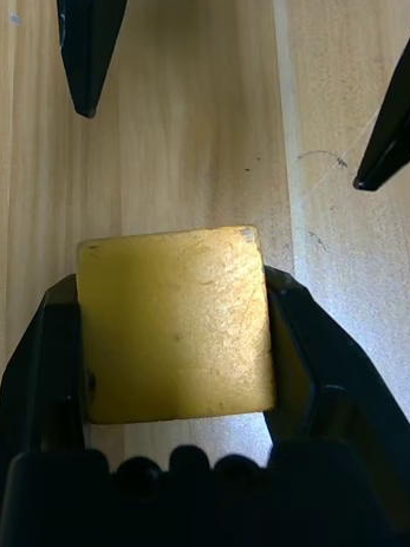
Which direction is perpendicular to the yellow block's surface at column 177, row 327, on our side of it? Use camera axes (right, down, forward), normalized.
x=0.14, y=-0.09, z=-0.99

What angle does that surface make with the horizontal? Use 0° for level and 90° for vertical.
5 deg

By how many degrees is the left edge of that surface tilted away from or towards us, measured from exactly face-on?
5 deg towards

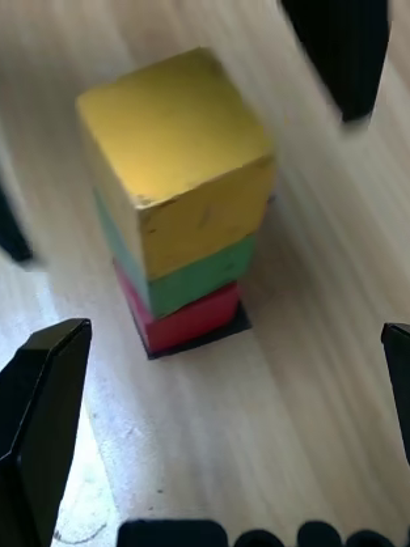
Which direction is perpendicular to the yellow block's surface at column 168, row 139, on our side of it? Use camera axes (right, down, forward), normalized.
x=-0.01, y=-0.47, z=-0.88

